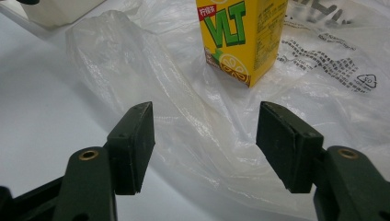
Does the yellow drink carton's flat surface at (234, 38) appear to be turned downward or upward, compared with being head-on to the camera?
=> Down
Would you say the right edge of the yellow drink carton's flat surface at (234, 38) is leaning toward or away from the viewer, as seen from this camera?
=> Toward
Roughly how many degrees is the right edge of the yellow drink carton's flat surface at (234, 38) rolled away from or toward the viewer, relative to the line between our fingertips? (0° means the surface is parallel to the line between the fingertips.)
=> Toward by 46 degrees
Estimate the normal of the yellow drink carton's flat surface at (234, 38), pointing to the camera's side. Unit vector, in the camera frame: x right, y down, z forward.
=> x=-0.71, y=0.63, z=-0.30
